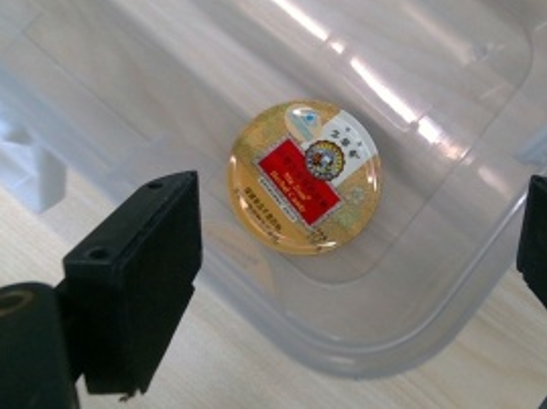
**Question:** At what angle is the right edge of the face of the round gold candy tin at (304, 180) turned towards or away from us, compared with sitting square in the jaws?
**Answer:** 0 degrees.

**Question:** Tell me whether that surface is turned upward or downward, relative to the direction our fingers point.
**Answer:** Up.

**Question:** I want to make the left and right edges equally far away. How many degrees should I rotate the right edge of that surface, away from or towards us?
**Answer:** Turn it away from us by 2 degrees.

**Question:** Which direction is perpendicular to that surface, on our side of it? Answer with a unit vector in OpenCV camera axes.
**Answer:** (-0.10, 0.01, -1.00)

